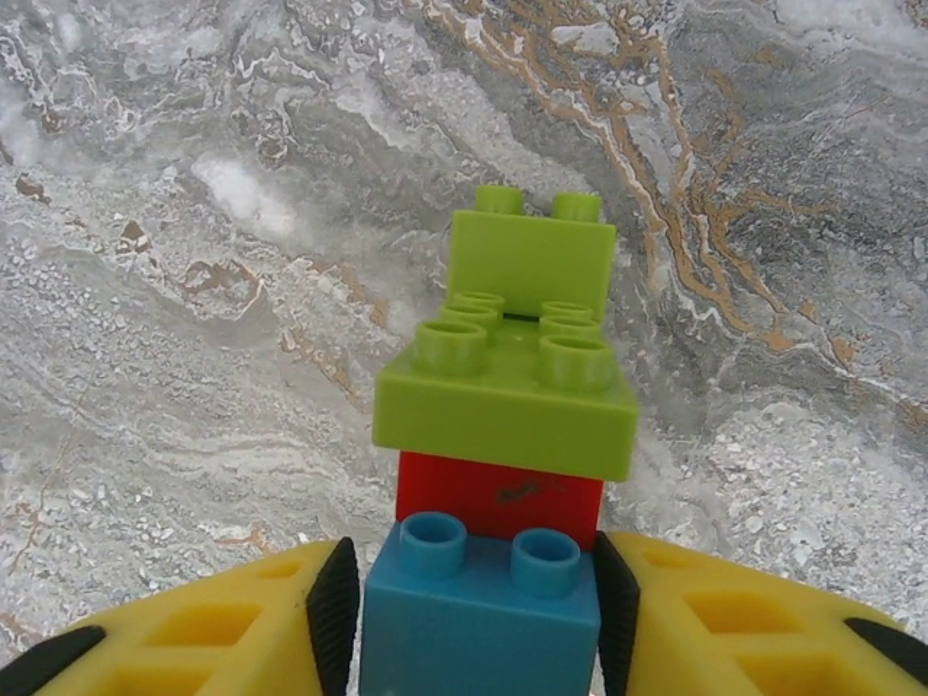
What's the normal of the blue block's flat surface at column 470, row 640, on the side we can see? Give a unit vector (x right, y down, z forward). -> (-0.09, 0.19, -0.98)
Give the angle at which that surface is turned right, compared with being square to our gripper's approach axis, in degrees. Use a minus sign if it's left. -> -5
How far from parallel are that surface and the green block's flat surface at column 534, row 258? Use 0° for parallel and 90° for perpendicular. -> 8°
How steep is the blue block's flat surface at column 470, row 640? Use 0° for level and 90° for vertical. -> 12°
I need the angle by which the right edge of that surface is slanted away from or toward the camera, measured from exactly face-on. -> toward the camera by 6°
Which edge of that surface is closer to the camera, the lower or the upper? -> the upper edge
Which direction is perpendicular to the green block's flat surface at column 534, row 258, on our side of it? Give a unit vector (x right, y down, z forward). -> (-0.07, 0.05, -1.00)
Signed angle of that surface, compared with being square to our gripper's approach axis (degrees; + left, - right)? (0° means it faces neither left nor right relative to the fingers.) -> 4
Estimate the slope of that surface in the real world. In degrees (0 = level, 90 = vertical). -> 4°
